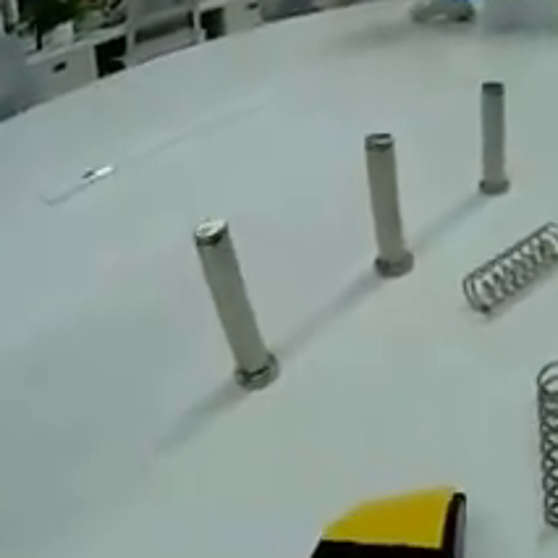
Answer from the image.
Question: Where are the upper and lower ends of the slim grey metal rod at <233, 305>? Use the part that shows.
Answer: <208, 222> and <263, 387>

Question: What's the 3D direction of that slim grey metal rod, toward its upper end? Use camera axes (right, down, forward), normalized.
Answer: (-0.22, -0.82, -0.52)

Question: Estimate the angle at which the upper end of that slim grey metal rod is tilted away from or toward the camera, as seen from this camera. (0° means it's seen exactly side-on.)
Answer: 34 deg toward

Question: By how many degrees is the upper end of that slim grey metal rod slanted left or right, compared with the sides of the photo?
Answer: 18 deg left

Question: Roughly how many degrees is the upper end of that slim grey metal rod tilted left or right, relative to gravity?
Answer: 1 deg right

